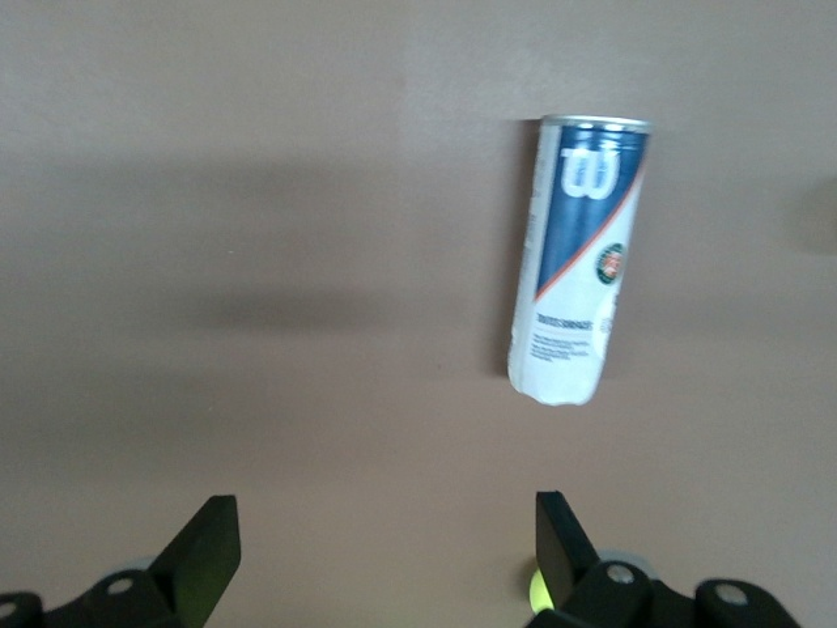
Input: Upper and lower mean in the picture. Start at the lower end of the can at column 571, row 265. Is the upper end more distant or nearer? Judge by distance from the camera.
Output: Nearer
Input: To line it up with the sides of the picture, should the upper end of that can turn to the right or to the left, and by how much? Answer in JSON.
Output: {"turn": "left", "degrees": 11}
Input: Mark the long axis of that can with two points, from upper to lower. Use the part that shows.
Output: column 601, row 116 and column 543, row 403
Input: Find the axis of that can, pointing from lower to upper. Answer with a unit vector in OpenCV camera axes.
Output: (0.10, -0.94, -0.32)
